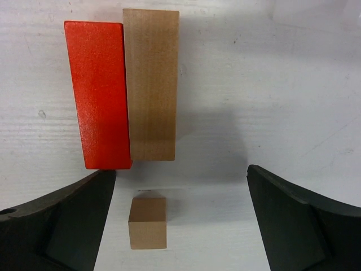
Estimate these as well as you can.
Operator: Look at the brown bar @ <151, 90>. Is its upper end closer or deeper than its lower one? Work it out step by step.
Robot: Ends: upper <148, 9>; lower <153, 161>
Axis, lower to upper (right, down, forward): x=0.01, y=-0.93, z=-0.37
Result: closer
